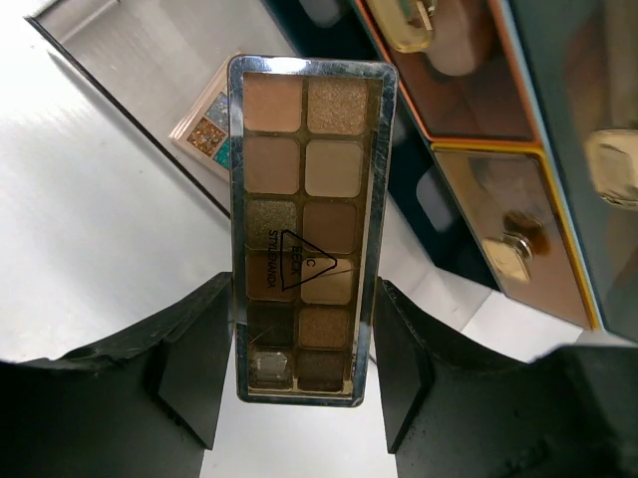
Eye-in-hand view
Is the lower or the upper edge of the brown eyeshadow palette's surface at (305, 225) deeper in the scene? the lower edge
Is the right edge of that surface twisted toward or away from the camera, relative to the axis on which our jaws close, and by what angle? away from the camera by 2°
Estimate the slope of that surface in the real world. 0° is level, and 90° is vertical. 31°
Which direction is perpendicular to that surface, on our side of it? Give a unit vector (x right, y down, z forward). (0.02, 0.34, -0.94)
